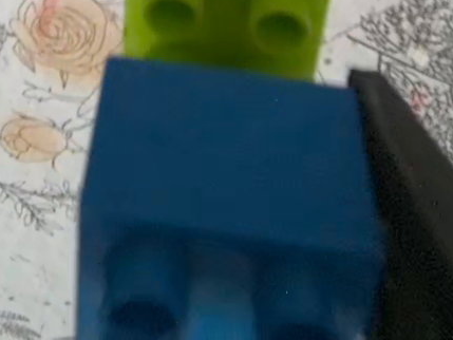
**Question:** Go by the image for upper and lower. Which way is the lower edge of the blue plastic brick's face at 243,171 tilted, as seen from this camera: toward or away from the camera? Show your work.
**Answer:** Normal (right, down, forward): [0.11, -0.53, -0.84]
Result: toward the camera

